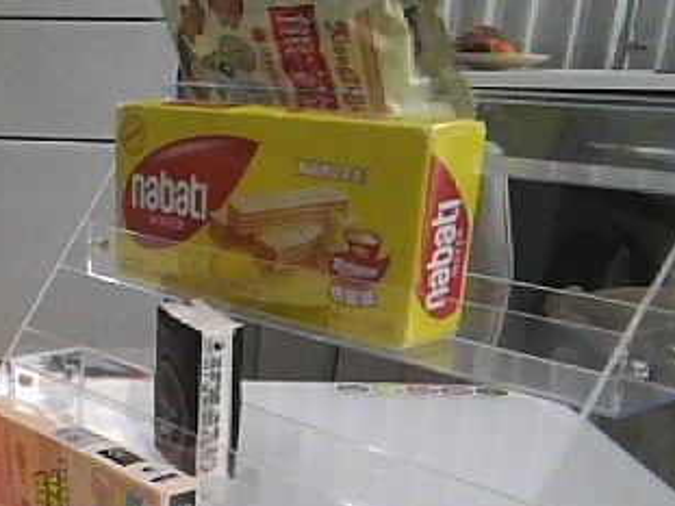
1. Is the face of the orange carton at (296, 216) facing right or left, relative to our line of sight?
Left
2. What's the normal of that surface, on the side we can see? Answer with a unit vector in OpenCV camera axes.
[-0.65, 0.10, -0.76]
